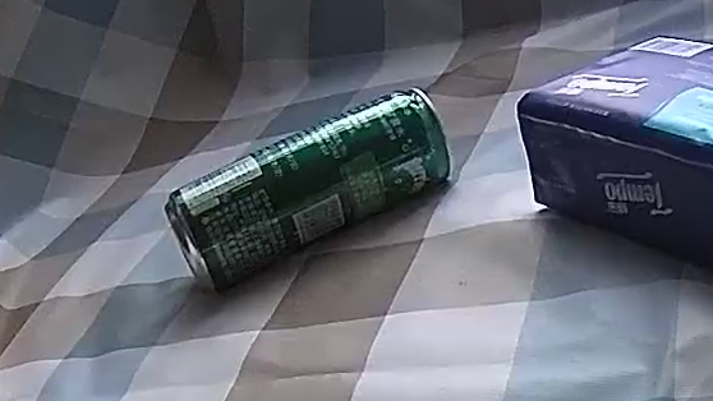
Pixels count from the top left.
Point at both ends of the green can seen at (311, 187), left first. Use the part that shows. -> (181, 251) and (443, 128)
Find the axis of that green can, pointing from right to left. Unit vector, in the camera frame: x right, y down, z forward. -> x=-0.89, y=0.40, z=-0.20
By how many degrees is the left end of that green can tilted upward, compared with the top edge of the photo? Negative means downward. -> -25
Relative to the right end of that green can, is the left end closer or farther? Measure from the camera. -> closer
